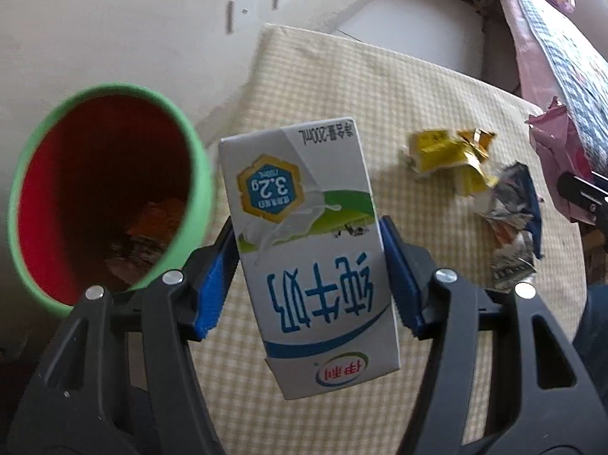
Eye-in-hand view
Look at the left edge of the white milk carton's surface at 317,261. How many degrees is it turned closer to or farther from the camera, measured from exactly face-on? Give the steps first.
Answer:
Normal (right, down, forward): x=0.10, y=0.07, z=-0.99
Result: closer by 9°
